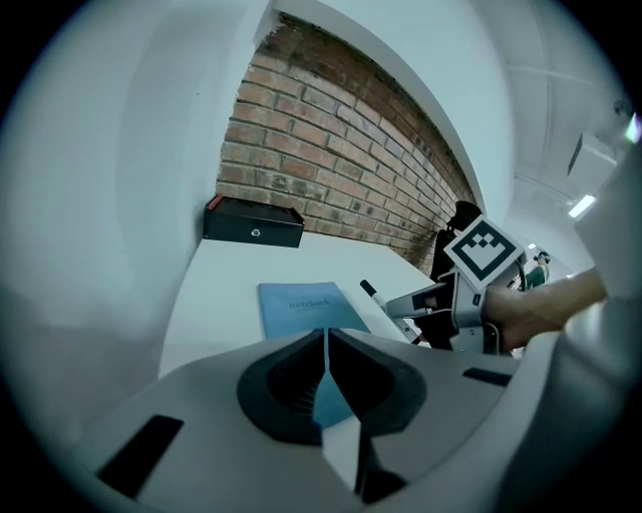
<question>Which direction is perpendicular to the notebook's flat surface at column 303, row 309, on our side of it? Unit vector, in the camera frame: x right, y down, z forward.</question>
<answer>[0.31, -0.85, -0.44]</answer>
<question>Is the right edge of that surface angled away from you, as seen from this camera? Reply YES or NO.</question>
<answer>YES</answer>
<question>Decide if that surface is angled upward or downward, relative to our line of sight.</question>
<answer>up</answer>
